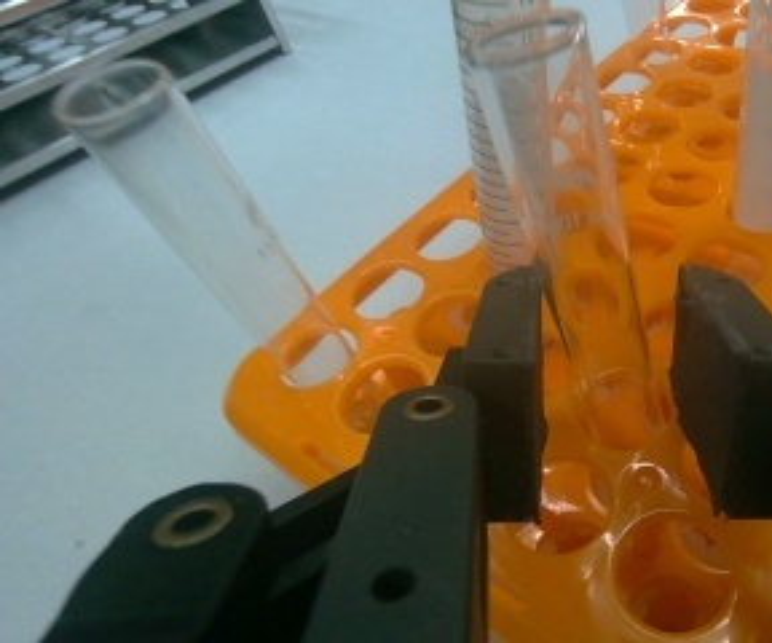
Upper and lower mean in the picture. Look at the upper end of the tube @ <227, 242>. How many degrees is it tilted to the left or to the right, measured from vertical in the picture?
To the left by 37 degrees.
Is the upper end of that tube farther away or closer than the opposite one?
Closer.
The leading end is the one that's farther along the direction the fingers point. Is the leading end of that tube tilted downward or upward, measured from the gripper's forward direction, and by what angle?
Downward by 54 degrees.
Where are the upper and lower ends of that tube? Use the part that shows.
<97, 72> and <330, 378>
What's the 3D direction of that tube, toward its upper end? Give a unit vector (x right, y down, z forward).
(-0.30, -0.59, -0.75)
